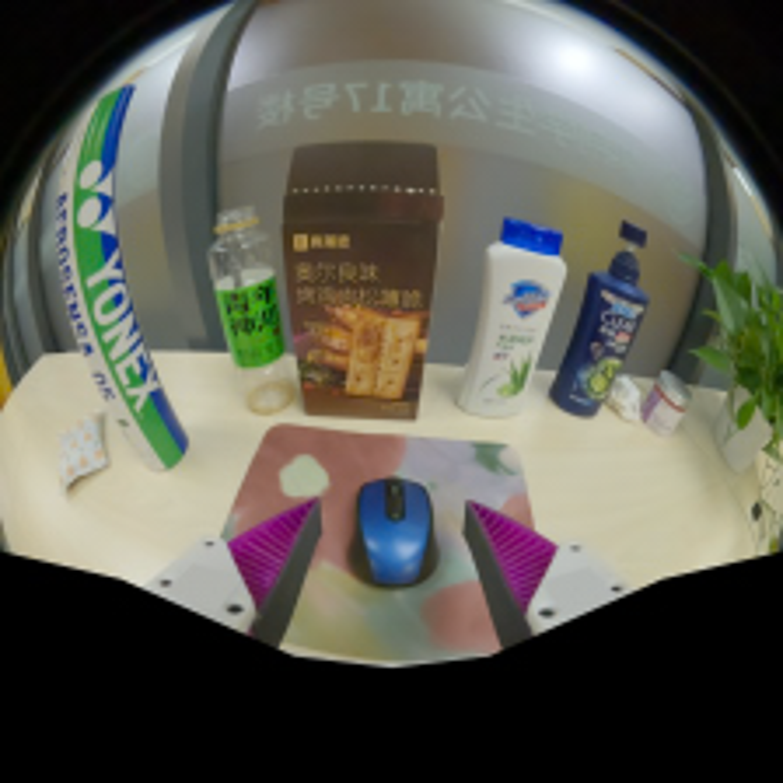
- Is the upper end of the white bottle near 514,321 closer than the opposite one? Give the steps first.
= Ends: upper 535,225; lower 484,417
Axis, lower to upper (right, down, forward): x=0.07, y=-0.79, z=-0.61
Result: yes
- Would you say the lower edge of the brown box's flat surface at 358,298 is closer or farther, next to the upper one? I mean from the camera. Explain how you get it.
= Normal (right, down, forward): x=-0.03, y=0.64, z=-0.77
Result: farther
